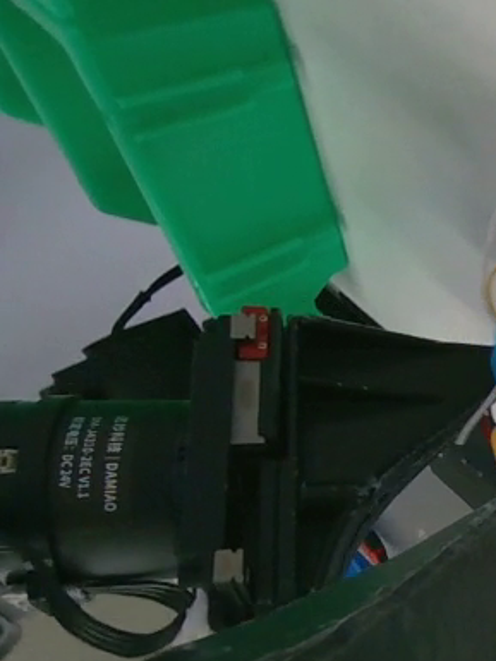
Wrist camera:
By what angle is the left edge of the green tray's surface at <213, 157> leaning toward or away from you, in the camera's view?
33 degrees toward me
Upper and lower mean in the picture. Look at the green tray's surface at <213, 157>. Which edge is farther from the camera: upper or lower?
The lower edge
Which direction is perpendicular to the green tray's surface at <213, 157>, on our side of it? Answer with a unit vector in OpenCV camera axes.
(0.55, 0.42, -0.72)
